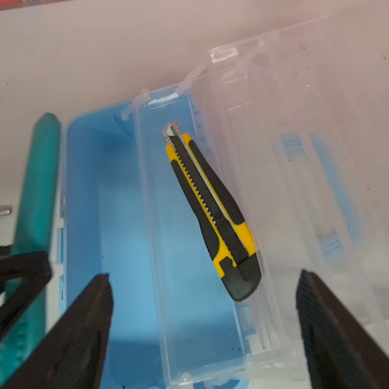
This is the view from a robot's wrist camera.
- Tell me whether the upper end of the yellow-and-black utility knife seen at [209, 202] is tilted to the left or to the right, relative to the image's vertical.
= Left.
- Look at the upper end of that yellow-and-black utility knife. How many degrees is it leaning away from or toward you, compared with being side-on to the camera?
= 20° away.
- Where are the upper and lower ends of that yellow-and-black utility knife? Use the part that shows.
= [170, 123] and [254, 293]
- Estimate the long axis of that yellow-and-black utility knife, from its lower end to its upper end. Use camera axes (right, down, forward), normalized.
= x=-0.44, y=-0.83, z=0.36
